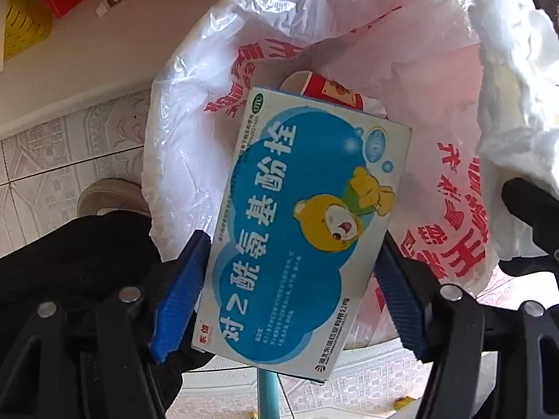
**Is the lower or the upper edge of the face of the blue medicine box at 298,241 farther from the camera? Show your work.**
Normal (right, down, forward): x=-0.09, y=0.15, z=-0.98
Result: lower

